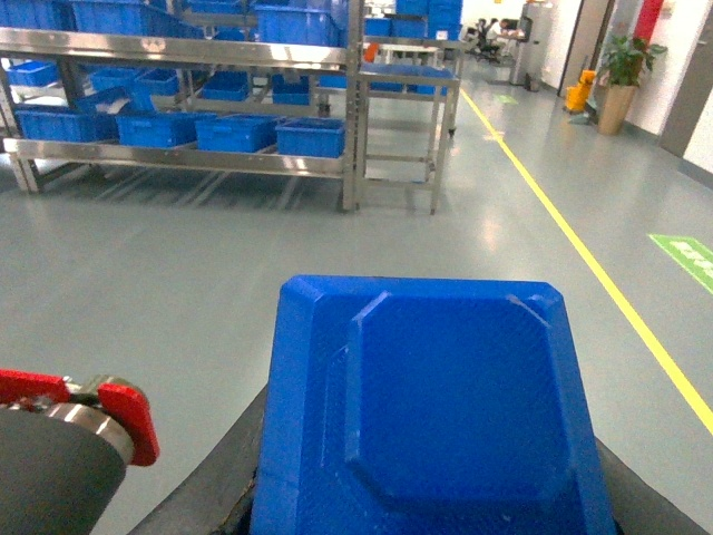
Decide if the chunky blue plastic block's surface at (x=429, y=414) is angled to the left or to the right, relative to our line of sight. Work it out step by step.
Normal (right, down, forward): x=0.08, y=-0.21, z=-0.97
Result: Right
